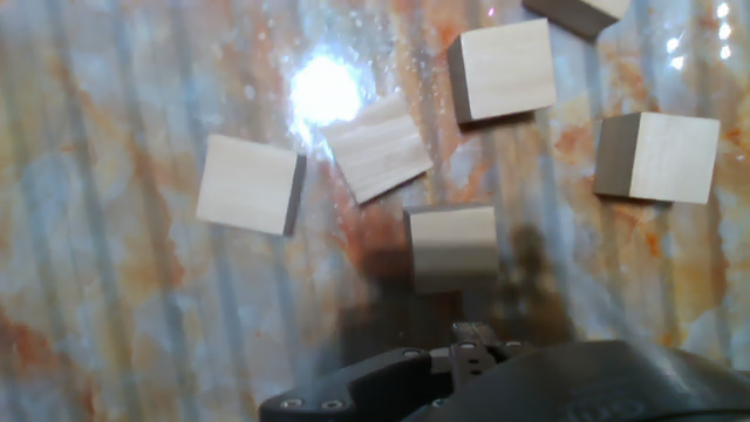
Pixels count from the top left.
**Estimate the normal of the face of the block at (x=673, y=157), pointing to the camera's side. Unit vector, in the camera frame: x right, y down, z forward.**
[0.03, 0.10, -0.99]

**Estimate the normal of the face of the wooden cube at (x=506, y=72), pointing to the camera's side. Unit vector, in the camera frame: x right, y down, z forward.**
[0.02, 0.11, -0.99]

